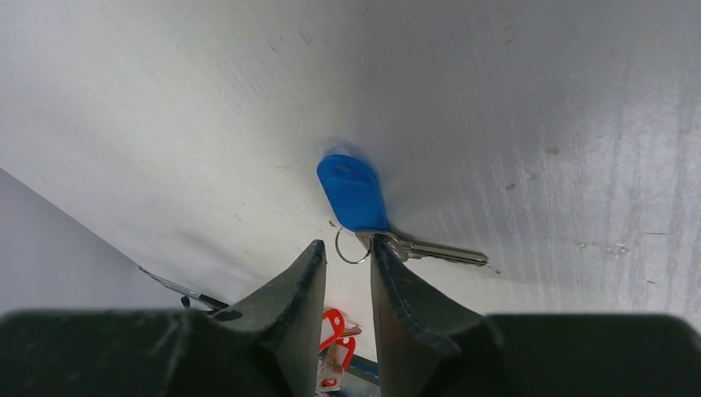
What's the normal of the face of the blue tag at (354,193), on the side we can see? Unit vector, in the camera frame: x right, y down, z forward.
(-0.40, 0.72, -0.56)
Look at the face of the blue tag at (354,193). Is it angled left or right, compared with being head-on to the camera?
Left
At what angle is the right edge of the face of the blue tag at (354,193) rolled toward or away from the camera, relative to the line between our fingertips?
Toward the camera by 24 degrees
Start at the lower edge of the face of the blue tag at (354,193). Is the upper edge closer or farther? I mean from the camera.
Closer
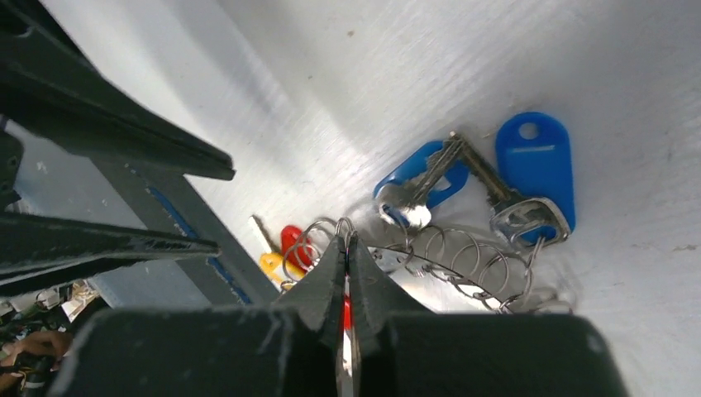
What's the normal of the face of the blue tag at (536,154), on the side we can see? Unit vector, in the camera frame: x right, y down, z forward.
(-0.49, 0.44, -0.75)
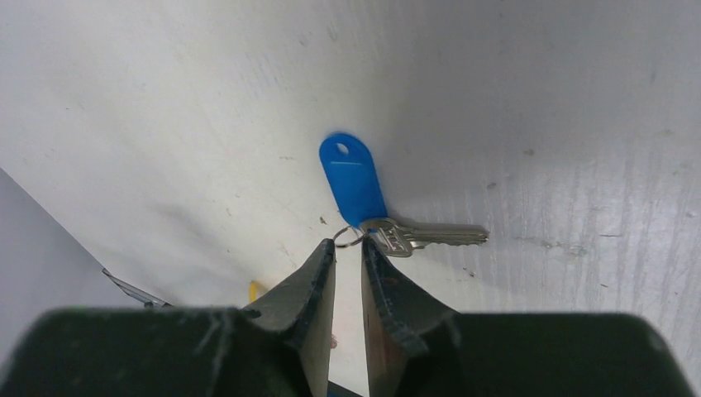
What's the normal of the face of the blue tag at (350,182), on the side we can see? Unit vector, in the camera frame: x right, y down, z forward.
(-0.46, 0.62, -0.63)
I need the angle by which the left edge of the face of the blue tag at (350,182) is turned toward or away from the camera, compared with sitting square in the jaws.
Away from the camera by 27 degrees
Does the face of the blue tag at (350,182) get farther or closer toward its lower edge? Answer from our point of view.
Farther
